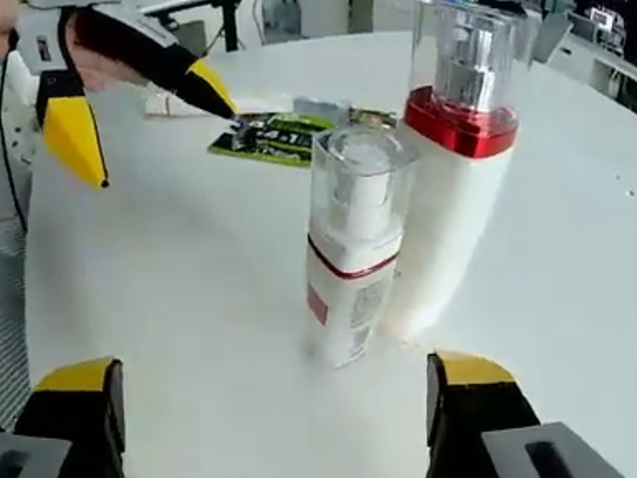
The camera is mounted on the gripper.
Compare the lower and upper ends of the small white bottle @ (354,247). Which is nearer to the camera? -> upper
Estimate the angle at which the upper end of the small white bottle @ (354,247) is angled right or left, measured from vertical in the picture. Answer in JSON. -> {"direction": "right", "degrees": 8}
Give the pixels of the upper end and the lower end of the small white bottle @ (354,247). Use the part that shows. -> (367,126) and (333,367)
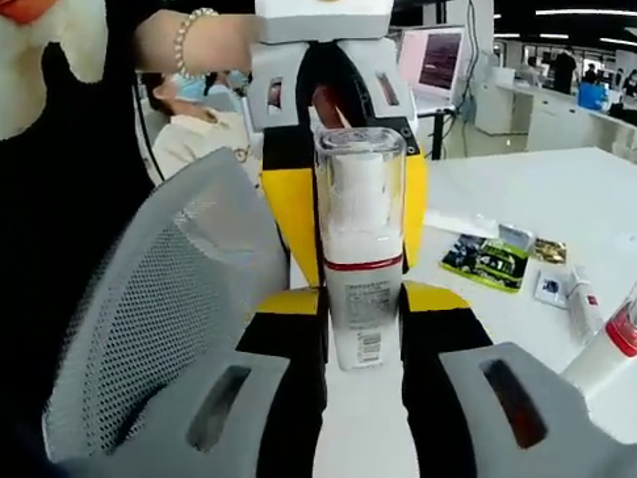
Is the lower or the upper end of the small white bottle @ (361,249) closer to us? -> upper
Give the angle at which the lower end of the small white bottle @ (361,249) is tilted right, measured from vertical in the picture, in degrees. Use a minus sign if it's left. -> 0
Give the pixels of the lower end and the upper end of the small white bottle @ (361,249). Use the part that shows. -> (362,369) and (361,128)
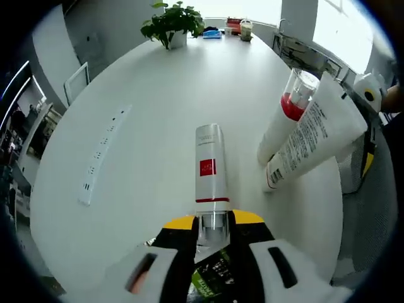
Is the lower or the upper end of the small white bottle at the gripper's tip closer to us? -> lower
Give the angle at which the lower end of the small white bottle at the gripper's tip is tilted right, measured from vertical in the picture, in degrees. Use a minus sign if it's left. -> 2
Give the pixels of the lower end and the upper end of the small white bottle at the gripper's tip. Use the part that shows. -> (213,245) and (209,124)
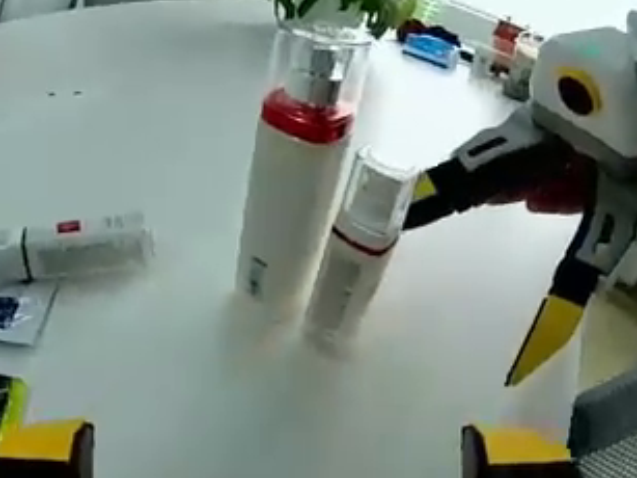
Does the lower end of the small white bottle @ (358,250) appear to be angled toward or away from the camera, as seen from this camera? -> away
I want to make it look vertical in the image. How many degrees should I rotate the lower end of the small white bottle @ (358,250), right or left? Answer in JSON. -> {"turn": "right", "degrees": 19}
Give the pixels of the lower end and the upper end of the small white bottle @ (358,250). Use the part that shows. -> (326,342) and (388,157)
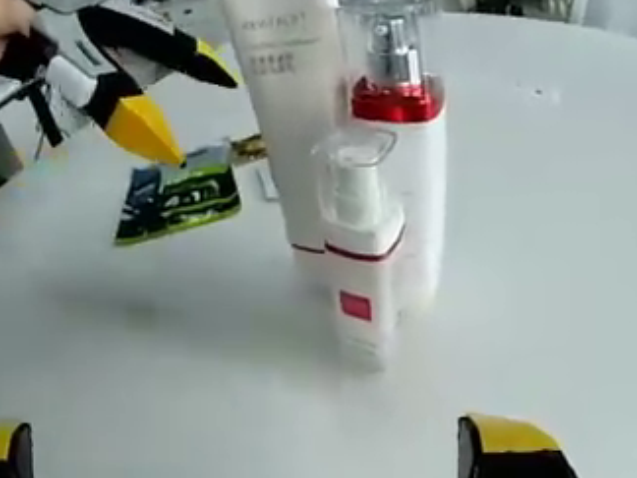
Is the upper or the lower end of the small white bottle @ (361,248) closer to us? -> upper
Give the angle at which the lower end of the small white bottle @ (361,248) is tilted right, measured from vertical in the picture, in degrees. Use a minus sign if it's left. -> 6
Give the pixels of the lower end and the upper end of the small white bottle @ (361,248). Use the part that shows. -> (370,369) and (344,127)
